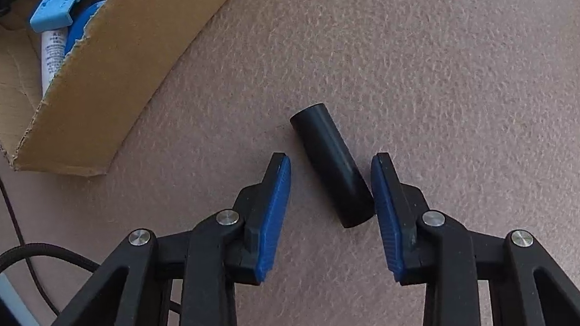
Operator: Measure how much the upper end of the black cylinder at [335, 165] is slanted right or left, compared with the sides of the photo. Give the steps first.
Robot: Ends: upper [306, 108]; lower [364, 222]
Result: 27° left.
